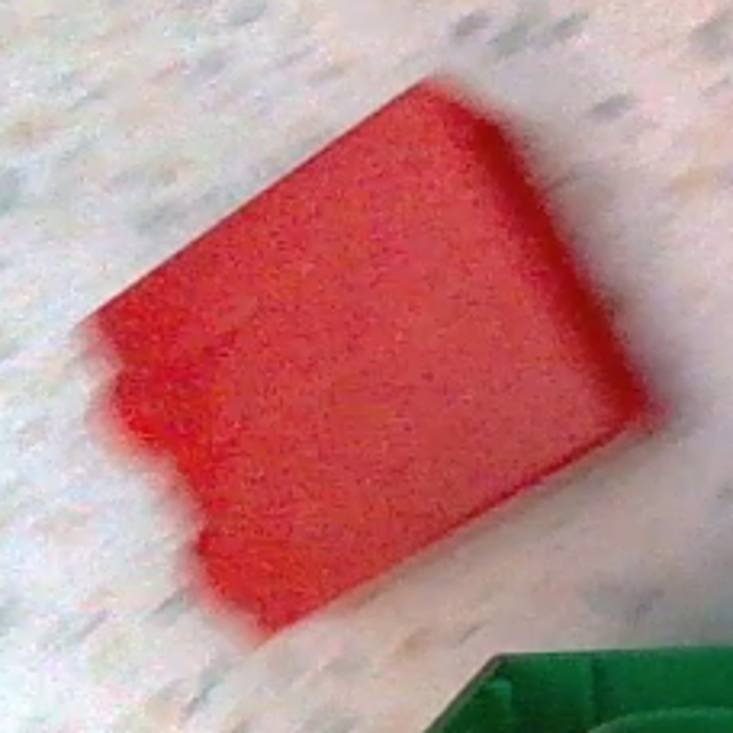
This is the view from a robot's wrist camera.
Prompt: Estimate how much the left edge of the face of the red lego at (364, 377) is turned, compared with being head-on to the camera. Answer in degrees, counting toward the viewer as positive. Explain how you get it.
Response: Normal (right, down, forward): (-0.46, 0.00, -0.89)
Result: -28

